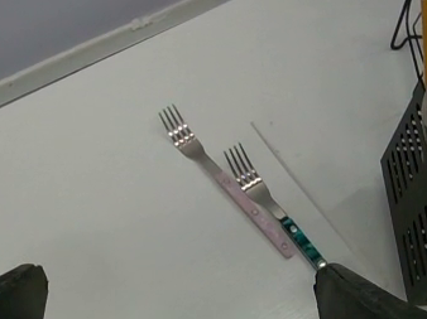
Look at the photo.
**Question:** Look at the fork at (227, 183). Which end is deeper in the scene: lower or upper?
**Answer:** Upper

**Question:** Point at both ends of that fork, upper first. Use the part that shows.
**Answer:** (159, 113) and (294, 254)

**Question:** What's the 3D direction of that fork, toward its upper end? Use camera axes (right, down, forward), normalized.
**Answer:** [-0.64, -0.65, 0.40]

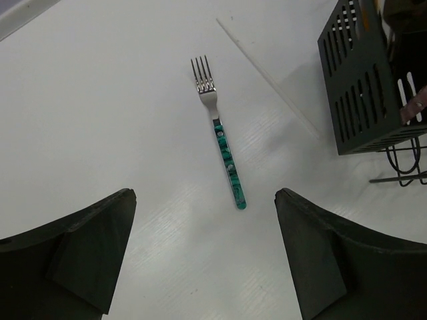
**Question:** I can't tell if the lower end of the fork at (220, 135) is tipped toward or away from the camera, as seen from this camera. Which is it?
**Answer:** Toward

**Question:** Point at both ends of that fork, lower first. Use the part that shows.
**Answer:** (243, 209) and (196, 57)

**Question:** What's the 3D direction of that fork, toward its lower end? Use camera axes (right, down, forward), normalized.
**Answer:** [0.28, 0.94, -0.21]

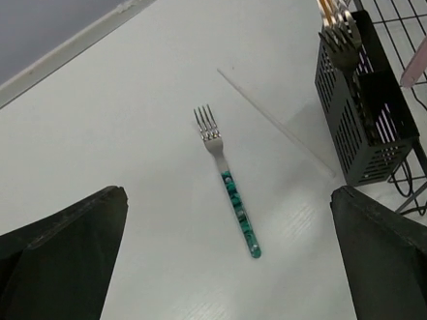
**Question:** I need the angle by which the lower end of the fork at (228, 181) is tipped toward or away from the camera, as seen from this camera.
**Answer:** Toward by 23 degrees

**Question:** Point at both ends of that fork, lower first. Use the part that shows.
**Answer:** (258, 257) and (199, 107)

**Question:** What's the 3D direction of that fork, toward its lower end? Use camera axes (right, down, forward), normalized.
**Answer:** [0.32, 0.84, -0.44]

